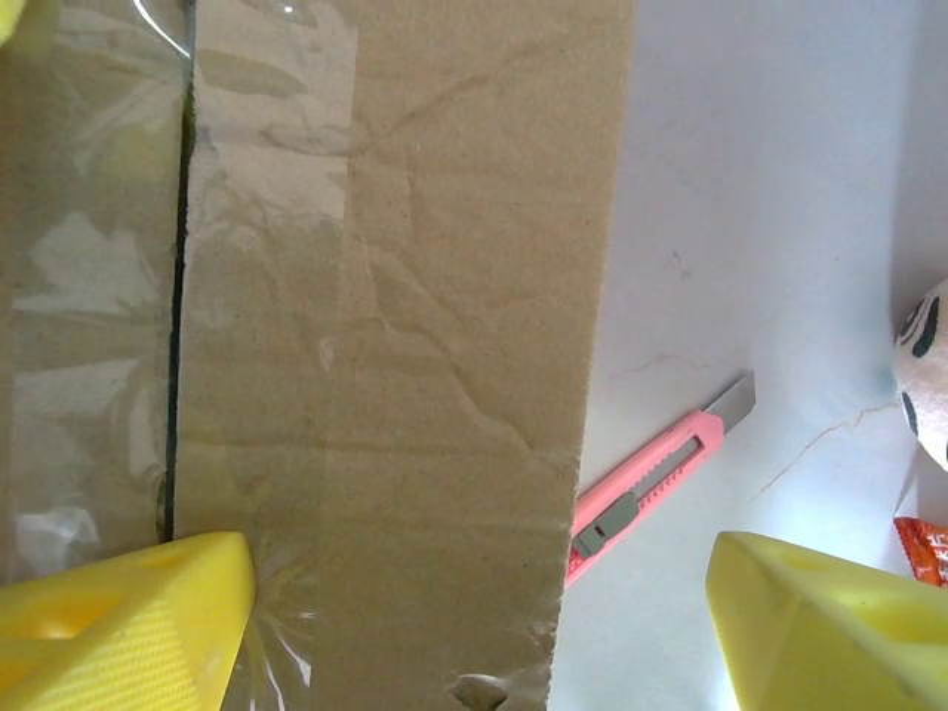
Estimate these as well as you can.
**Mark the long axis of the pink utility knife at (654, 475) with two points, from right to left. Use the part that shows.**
(760, 379) and (552, 566)

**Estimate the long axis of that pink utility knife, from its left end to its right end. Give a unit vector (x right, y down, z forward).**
x=0.78, y=-0.59, z=0.23

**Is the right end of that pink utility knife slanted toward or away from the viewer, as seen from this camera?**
away

